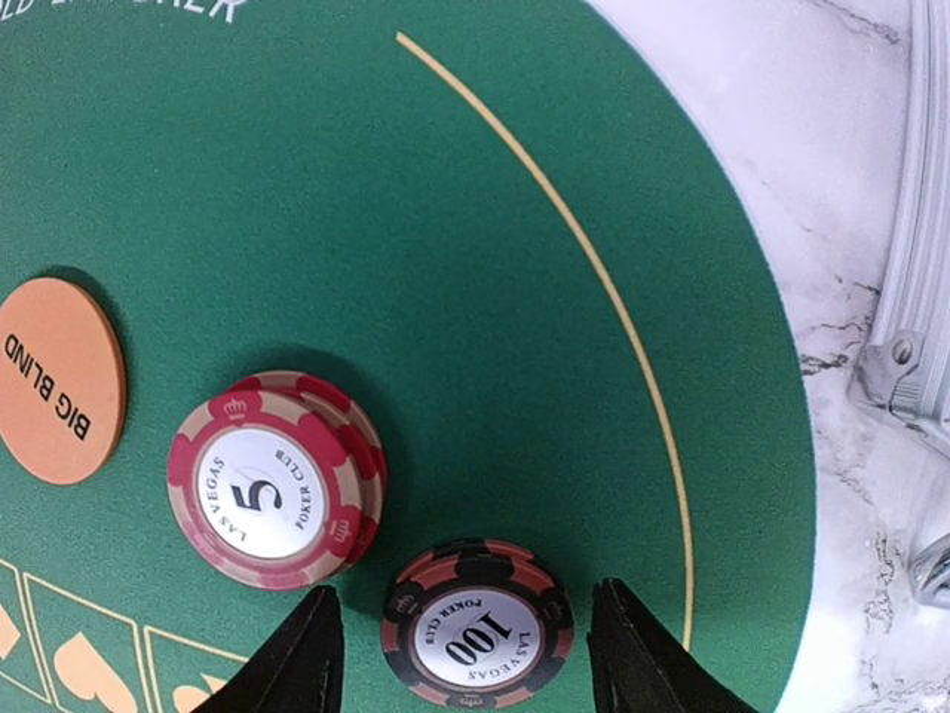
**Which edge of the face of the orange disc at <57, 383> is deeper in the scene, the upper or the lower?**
lower

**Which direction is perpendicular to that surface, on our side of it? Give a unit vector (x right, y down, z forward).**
(0.02, 0.07, -1.00)

